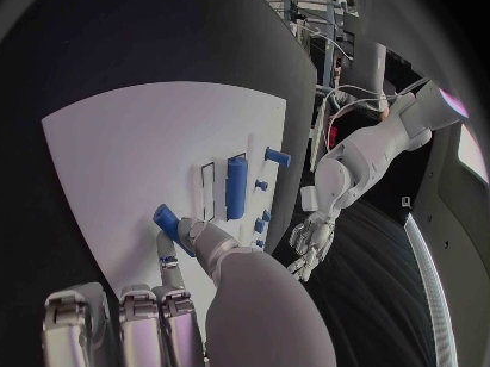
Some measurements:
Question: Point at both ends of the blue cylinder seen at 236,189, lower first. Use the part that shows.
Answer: 233,220 and 238,157

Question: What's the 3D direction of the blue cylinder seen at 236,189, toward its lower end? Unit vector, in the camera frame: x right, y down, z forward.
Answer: [-0.12, 0.92, 0.38]

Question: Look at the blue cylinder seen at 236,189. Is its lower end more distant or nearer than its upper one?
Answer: More distant.

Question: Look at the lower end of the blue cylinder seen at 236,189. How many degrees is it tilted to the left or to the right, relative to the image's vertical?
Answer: Left by 4°.

